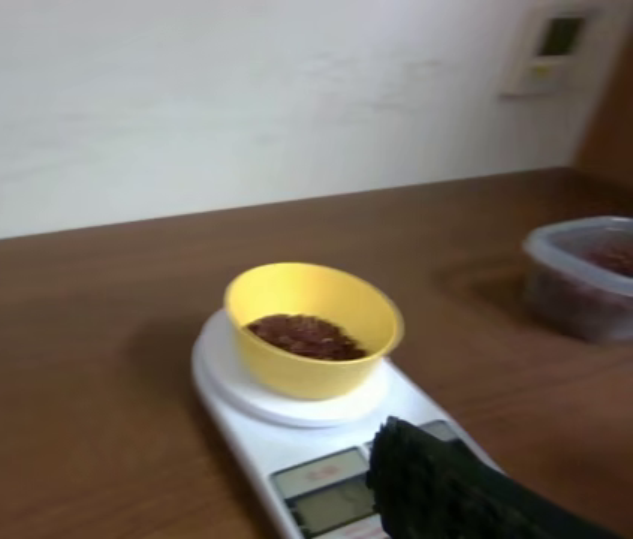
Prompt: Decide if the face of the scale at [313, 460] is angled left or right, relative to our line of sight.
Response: Right.

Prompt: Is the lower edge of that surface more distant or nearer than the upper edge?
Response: Nearer.

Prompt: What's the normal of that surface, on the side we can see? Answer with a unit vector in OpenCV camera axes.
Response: [0.22, -0.81, -0.54]

